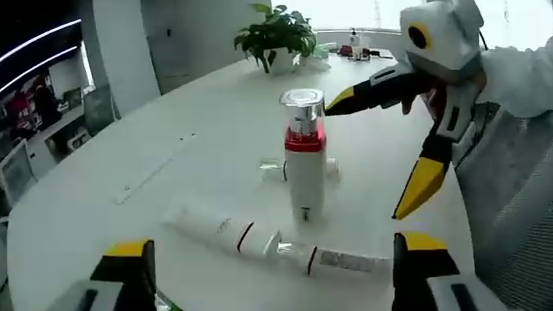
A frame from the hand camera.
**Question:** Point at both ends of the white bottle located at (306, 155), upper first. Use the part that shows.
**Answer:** (304, 89) and (305, 221)

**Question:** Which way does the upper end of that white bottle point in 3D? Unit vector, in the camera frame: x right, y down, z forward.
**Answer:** x=-0.08, y=-0.86, z=-0.50

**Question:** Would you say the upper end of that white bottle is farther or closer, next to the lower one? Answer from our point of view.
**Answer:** Closer

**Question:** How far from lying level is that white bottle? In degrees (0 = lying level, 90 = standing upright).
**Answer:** 85 degrees

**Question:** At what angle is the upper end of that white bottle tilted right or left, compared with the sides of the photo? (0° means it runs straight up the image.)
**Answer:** 1 degree left

